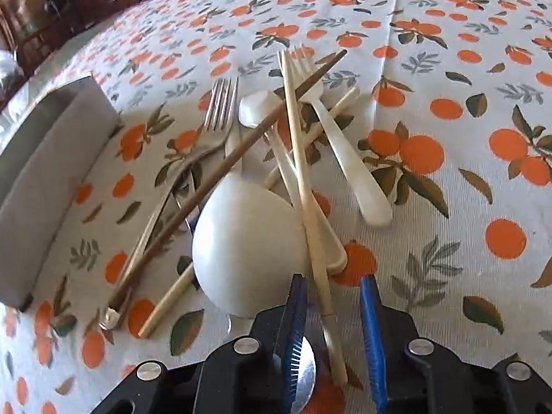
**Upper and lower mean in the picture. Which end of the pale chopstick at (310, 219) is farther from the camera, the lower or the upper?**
Upper

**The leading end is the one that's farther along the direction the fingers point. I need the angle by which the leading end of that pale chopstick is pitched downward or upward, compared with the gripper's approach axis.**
47° up

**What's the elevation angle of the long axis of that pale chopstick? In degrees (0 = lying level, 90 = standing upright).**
7°

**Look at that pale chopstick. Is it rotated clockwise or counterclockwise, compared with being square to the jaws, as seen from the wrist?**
CCW

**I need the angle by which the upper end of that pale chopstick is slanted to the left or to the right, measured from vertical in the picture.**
10° left

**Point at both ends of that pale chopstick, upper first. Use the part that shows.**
(284, 51) and (341, 386)

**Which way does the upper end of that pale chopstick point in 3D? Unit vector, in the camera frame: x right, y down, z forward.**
[-0.10, -0.86, 0.50]

